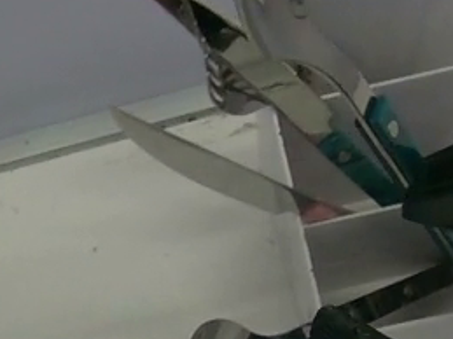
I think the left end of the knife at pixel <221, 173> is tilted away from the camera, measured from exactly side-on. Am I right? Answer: No
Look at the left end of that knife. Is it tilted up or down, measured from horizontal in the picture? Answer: Up
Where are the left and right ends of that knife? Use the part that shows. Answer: <105, 123> and <340, 225>
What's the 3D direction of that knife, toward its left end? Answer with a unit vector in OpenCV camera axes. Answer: x=-0.64, y=-0.29, z=-0.71
